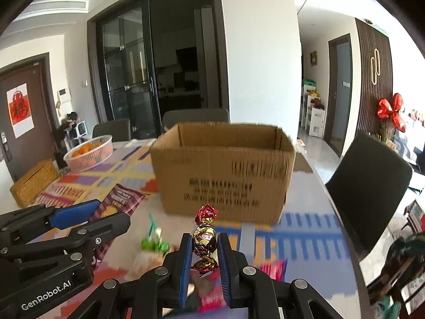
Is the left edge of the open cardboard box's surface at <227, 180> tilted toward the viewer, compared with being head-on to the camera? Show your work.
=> Normal (right, down, forward): x=-0.19, y=0.47, z=-0.86
Result: nope
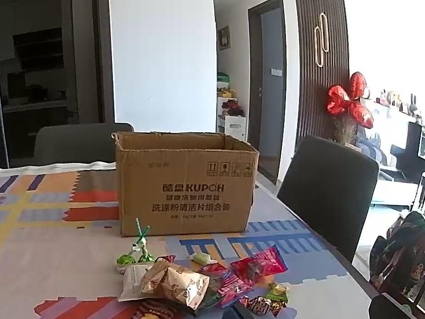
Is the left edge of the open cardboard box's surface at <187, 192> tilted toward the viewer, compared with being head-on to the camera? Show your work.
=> Normal (right, down, forward): x=0.32, y=0.29, z=-0.90
Result: yep
